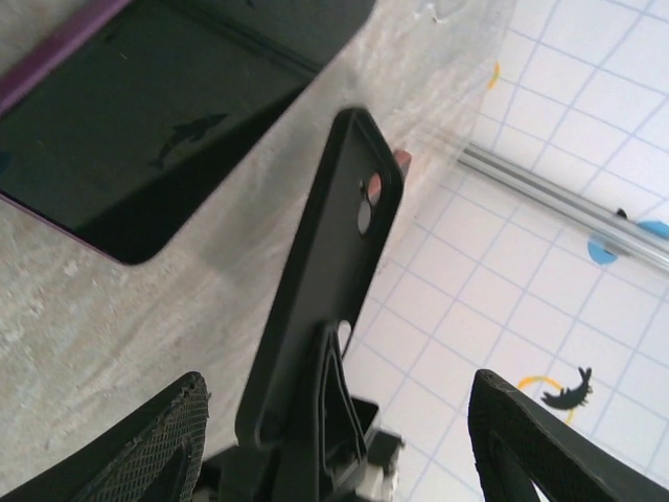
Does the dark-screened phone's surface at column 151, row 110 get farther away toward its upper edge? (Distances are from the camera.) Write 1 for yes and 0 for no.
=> 0
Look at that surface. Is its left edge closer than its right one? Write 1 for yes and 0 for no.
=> 1
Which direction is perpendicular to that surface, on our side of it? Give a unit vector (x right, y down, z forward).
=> (0.79, 0.52, -0.31)
